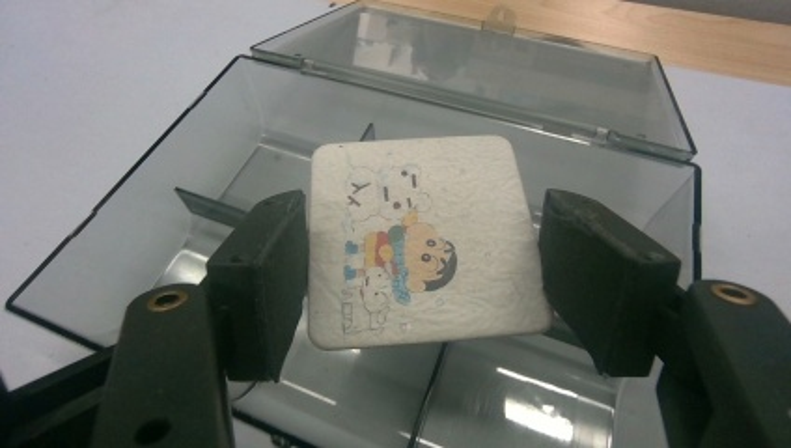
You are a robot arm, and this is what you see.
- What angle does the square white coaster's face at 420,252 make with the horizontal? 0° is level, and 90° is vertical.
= 8 deg
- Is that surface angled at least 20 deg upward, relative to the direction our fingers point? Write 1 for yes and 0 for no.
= 1
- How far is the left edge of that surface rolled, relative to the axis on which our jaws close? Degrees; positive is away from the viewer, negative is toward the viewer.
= 0
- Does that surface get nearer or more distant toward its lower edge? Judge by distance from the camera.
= nearer
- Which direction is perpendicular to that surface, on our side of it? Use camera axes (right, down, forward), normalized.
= [0.01, -0.42, -0.91]
